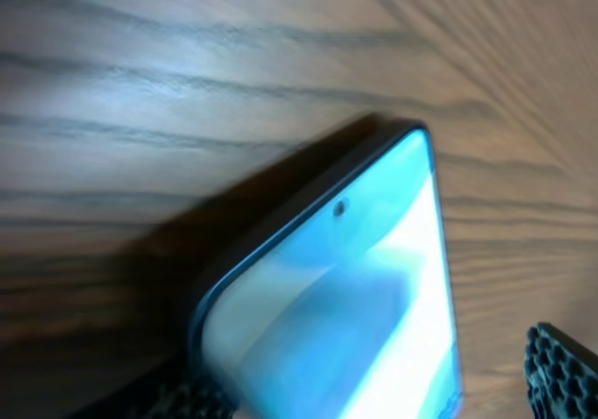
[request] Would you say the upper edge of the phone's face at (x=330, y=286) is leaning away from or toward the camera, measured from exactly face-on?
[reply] Toward the camera
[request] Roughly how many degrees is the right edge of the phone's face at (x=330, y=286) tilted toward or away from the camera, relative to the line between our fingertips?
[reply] Away from the camera by 47 degrees
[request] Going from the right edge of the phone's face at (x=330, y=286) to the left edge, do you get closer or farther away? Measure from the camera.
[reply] Closer
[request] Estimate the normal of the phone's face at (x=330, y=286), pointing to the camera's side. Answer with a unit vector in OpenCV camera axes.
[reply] [0.59, 0.23, -0.77]
